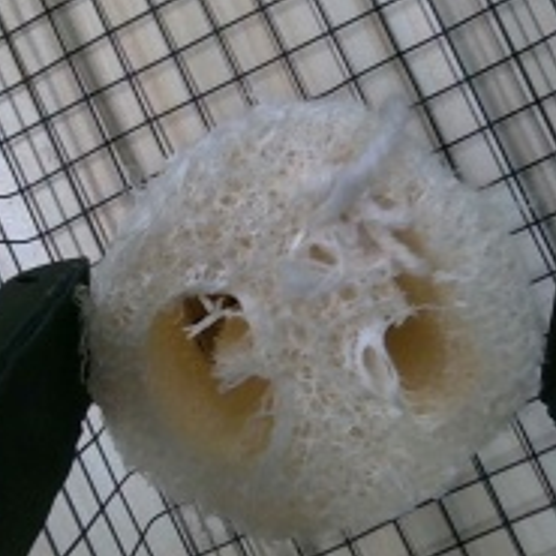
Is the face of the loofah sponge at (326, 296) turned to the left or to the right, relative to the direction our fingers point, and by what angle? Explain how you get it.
Normal (right, down, forward): [-0.03, 0.31, -0.95]
Fingers: [-0.04, -0.35, 0.94]
Result: to the left by 4 deg

